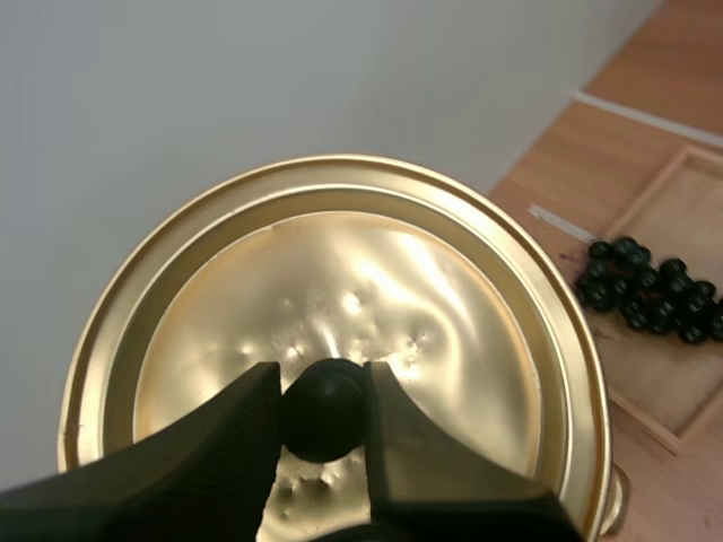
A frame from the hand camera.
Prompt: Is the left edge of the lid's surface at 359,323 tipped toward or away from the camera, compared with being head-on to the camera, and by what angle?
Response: Away from the camera by 5 deg.

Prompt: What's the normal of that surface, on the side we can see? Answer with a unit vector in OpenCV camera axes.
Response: (-0.08, -0.16, -0.98)

